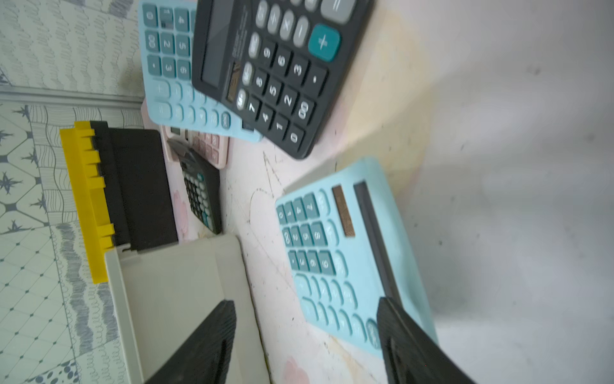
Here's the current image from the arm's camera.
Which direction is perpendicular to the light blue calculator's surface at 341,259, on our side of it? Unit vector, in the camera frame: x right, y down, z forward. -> x=-0.79, y=0.19, z=-0.58
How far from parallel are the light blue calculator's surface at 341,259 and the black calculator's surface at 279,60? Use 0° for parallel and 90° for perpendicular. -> 19°
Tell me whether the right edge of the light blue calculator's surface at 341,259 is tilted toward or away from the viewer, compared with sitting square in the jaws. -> Toward the viewer
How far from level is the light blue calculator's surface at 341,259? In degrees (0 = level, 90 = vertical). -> 8°
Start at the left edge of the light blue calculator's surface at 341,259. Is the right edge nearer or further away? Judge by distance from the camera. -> Nearer
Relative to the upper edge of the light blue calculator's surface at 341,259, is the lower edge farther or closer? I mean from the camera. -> Farther
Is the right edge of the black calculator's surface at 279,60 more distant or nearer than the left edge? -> Nearer
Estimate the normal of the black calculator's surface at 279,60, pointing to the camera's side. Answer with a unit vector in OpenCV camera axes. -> x=-0.54, y=0.21, z=-0.81
